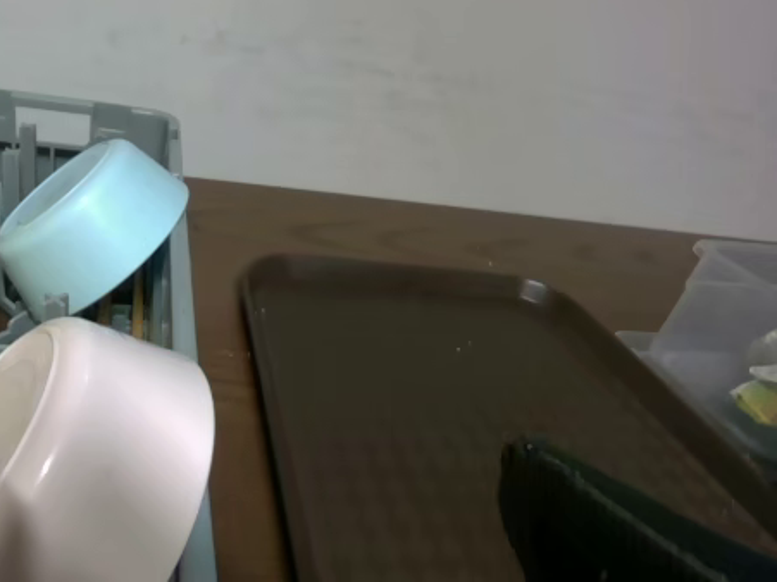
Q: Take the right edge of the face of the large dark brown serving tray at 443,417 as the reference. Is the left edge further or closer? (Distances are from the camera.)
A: Closer
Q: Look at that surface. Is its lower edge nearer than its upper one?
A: Yes
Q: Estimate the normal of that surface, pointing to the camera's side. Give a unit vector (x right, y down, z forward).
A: [0.31, -0.80, -0.51]
